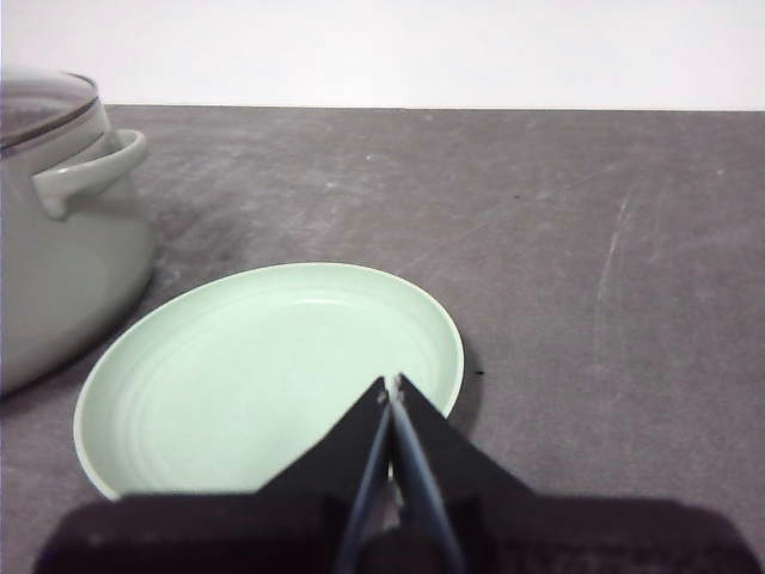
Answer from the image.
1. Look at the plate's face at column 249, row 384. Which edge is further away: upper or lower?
The upper edge.
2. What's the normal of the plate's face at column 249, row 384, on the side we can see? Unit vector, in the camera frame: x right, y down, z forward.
x=-0.06, y=-0.82, z=-0.57
